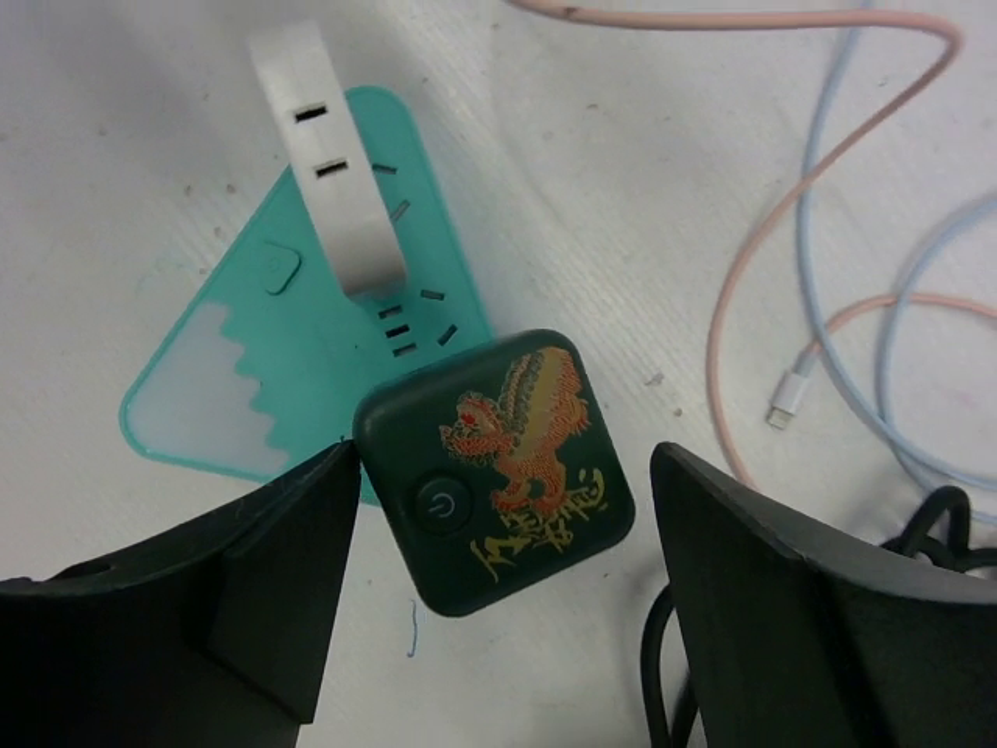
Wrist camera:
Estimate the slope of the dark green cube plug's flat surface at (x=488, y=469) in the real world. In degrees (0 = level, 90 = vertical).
10°
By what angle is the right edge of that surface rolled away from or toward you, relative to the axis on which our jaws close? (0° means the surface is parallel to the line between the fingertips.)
8° away
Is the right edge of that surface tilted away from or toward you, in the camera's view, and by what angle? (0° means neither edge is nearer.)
6° away
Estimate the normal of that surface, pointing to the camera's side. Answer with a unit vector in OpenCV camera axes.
[0.12, -0.01, -0.99]
